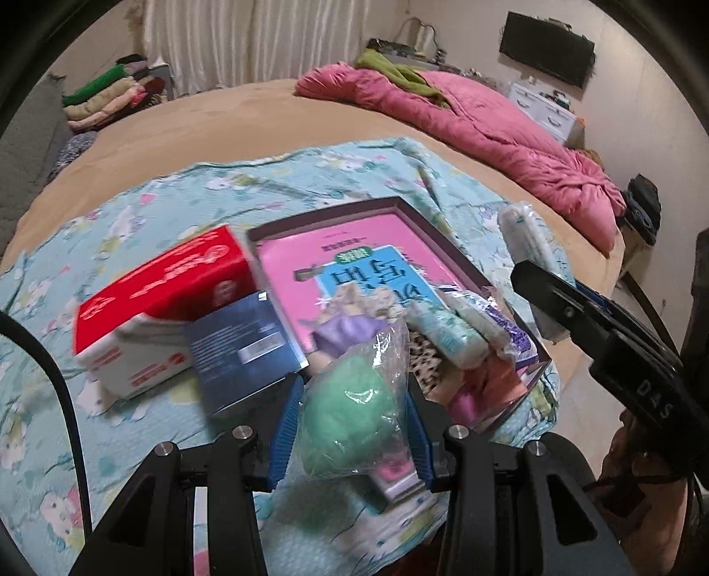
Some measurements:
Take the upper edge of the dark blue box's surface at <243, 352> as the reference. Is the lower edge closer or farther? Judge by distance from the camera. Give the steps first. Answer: Normal (right, down, forward): x=0.12, y=-0.58, z=-0.80
Result: closer
